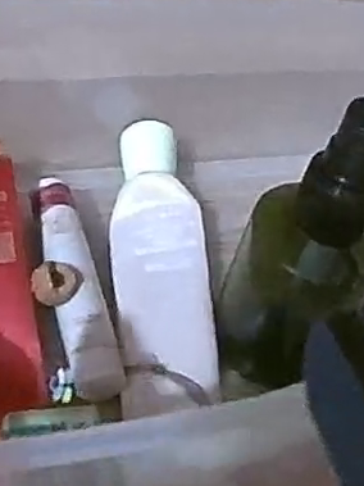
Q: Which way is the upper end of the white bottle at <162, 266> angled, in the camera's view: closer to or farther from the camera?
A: farther from the camera
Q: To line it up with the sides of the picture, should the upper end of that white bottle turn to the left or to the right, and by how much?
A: turn it 7° to the right
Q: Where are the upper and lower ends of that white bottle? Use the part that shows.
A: <142, 120> and <180, 412>
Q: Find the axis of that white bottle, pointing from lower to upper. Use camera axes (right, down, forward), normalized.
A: [-0.12, -0.78, 0.62]
